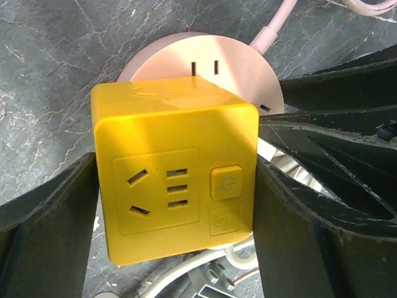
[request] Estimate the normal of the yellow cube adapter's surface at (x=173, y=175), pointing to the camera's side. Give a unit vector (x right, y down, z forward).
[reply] x=0.29, y=0.37, z=-0.88
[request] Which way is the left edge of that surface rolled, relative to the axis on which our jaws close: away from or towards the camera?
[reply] towards
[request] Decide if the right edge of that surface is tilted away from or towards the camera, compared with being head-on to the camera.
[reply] away
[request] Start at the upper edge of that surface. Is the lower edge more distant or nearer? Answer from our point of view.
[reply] more distant
